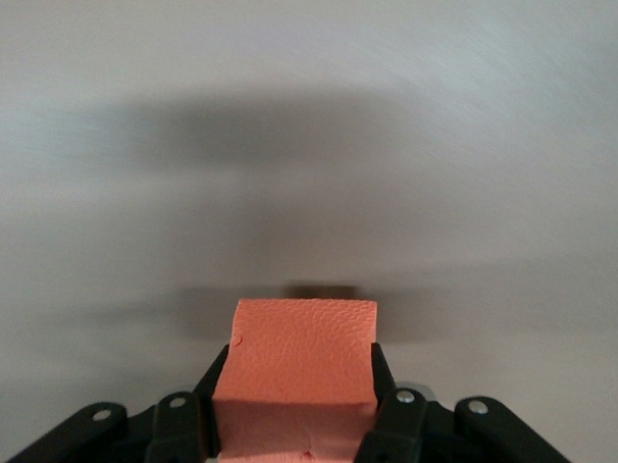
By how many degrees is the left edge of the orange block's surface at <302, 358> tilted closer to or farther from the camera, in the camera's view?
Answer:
Farther from the camera by 3 degrees
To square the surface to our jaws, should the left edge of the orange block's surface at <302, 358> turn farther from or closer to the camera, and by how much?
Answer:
0 degrees
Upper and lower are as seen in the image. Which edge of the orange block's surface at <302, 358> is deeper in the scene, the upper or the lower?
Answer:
The upper edge
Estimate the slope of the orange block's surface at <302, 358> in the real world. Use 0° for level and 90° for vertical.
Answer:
71 degrees
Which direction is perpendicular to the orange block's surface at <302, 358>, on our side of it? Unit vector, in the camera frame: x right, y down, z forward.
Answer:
(-0.03, -0.81, -0.59)
